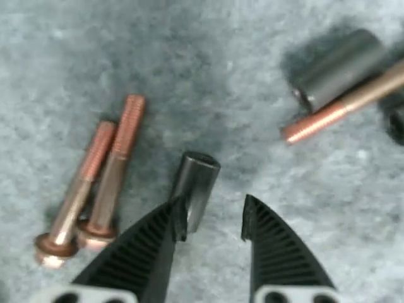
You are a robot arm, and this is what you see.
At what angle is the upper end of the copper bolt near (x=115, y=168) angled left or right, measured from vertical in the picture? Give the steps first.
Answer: Ends: upper (x=138, y=94); lower (x=91, y=249)
Result: 17 degrees right
